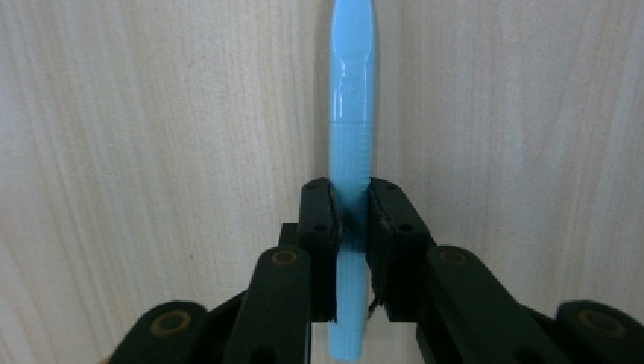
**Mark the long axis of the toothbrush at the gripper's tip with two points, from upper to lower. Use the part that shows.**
(349,0) and (353,360)

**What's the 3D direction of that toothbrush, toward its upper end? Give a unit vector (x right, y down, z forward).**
(-0.03, -0.97, -0.26)

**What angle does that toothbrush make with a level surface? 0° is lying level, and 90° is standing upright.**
1 deg.

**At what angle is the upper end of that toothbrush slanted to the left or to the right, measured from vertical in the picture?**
1 deg to the left.

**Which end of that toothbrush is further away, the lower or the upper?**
The lower end.

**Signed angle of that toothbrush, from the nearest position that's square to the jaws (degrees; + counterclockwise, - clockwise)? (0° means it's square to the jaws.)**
2

